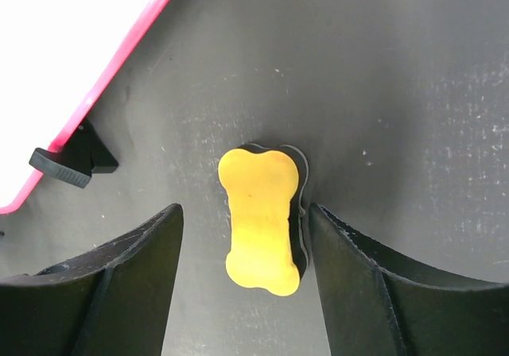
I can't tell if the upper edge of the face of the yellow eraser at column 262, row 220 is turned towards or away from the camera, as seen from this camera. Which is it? Towards the camera.
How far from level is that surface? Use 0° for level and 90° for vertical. 2 degrees.
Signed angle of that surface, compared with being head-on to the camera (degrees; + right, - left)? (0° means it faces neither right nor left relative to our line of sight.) -23
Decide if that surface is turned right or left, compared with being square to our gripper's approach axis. Left.
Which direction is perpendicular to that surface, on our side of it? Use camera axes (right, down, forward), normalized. (-0.38, 0.26, -0.89)
